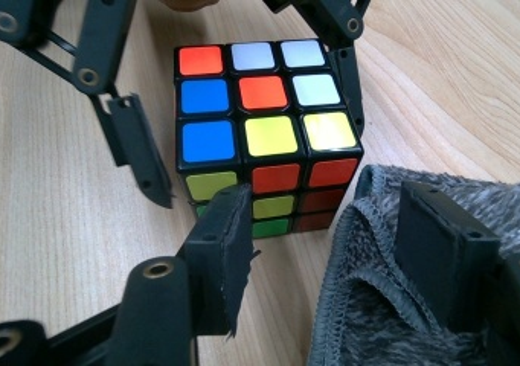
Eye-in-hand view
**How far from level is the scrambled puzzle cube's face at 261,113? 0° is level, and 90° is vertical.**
1 deg

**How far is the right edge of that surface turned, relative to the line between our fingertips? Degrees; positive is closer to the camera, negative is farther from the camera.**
-4

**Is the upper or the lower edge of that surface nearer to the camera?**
The lower edge

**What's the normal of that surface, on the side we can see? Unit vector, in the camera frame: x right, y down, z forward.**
x=-0.02, y=-0.50, z=-0.87

